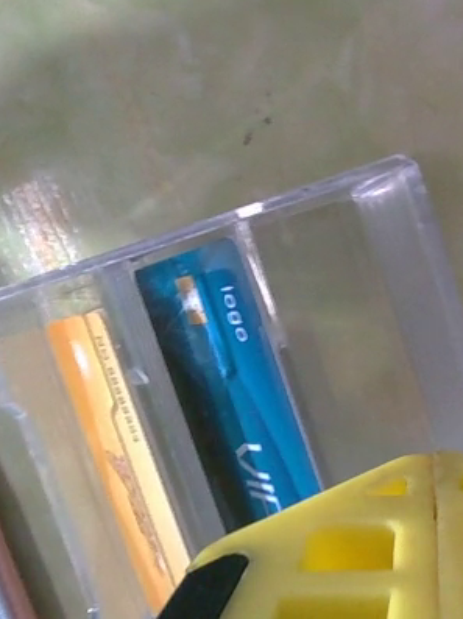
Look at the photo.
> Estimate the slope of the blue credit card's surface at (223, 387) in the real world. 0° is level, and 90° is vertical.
22°
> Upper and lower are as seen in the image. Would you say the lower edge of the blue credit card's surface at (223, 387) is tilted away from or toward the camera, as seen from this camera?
away from the camera
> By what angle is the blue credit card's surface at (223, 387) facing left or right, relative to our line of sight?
43° left
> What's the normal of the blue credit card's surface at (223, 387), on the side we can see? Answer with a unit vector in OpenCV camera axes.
x=-0.63, y=0.29, z=-0.72
